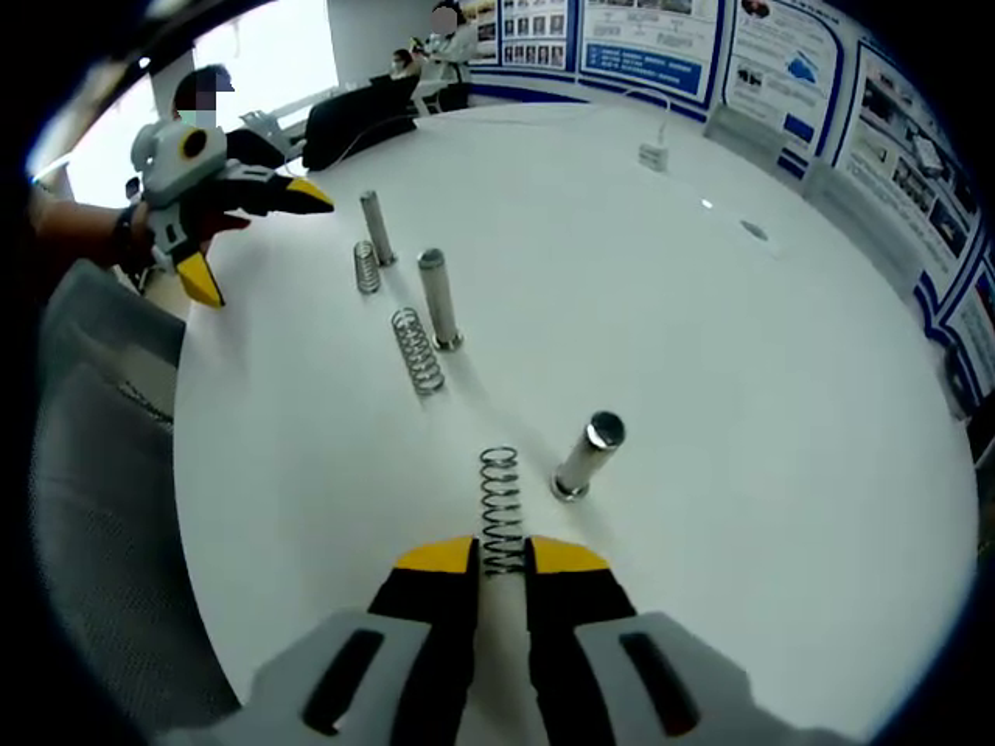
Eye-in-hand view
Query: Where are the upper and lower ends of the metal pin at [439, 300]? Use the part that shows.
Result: [429, 249] and [450, 351]
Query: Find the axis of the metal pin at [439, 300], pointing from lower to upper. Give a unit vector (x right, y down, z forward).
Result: [-0.01, -0.54, -0.84]
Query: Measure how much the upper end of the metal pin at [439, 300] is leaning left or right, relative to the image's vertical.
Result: 11 deg left
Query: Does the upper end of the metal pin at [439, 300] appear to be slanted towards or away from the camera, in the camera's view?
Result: towards the camera
